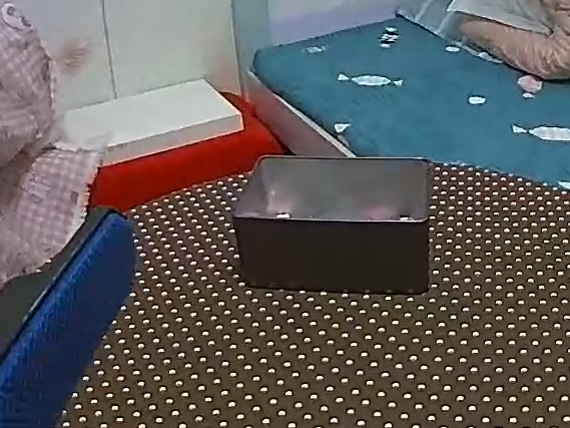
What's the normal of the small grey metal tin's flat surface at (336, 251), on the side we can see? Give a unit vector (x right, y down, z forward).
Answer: x=-0.21, y=0.56, z=-0.81
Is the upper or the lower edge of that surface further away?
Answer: the lower edge
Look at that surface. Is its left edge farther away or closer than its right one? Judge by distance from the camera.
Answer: farther away
